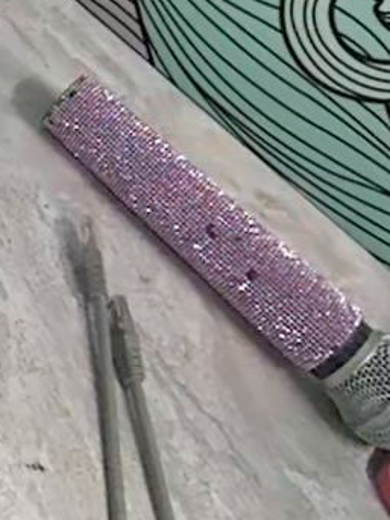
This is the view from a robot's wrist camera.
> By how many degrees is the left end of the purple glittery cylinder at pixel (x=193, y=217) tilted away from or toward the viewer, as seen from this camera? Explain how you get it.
Ends: left (x=61, y=96); right (x=341, y=352)
Axis, right to left (right, down, forward): x=-0.73, y=-0.68, z=-0.06
Result: 2° toward the viewer
